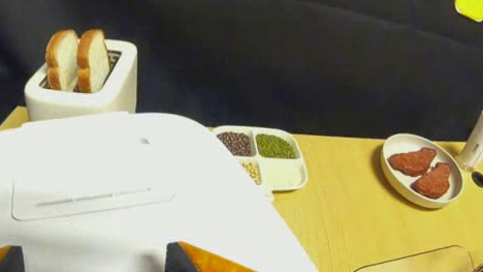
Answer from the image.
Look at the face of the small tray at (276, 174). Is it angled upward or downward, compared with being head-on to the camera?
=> Upward.
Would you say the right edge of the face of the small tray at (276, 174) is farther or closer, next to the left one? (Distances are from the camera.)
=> Farther.
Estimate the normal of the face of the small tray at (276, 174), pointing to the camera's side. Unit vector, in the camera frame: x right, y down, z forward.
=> x=0.23, y=-0.76, z=-0.61
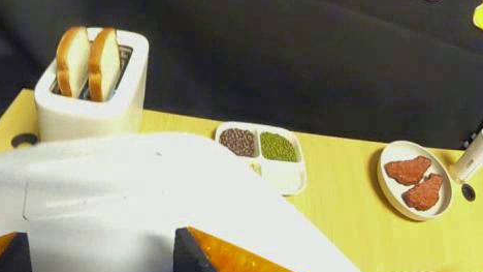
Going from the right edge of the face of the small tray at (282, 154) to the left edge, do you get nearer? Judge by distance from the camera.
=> Yep.
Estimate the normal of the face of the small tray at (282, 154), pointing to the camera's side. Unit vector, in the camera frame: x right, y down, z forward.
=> x=0.31, y=-0.66, z=-0.69
